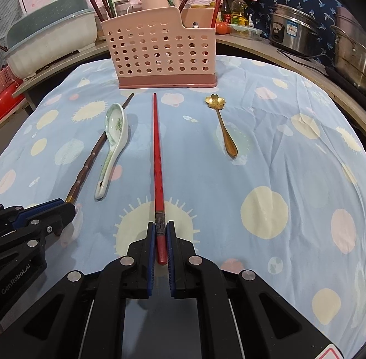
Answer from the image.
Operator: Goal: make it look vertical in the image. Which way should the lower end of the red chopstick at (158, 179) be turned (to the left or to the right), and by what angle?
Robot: Turn it to the left by 2 degrees.
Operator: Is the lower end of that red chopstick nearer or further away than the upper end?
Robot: Nearer.
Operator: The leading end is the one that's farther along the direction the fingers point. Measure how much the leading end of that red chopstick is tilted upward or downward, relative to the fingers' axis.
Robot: Upward by 40 degrees.
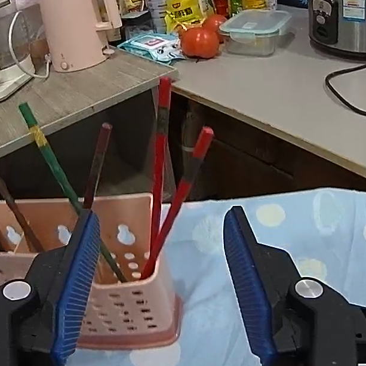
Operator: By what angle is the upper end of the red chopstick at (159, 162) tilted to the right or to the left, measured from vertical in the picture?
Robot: To the right by 4 degrees.
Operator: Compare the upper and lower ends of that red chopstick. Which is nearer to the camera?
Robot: The upper end.
